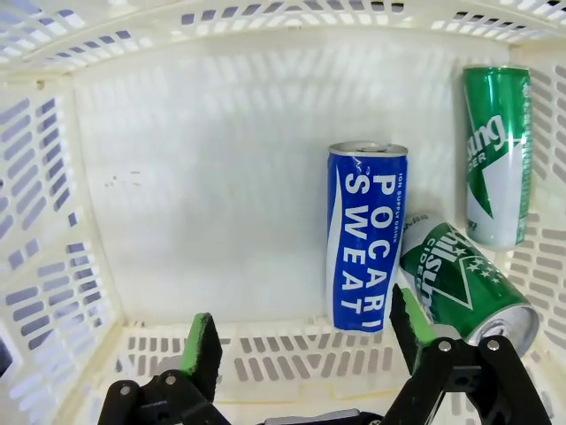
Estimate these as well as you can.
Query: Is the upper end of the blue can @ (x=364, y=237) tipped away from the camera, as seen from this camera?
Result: no
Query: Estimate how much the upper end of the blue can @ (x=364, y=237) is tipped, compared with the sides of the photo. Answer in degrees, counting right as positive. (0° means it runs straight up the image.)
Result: 3
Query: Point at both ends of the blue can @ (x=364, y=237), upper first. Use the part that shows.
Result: (x=366, y=141) and (x=356, y=333)
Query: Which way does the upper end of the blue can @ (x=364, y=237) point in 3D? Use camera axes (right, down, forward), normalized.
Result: (-0.04, -0.95, -0.31)
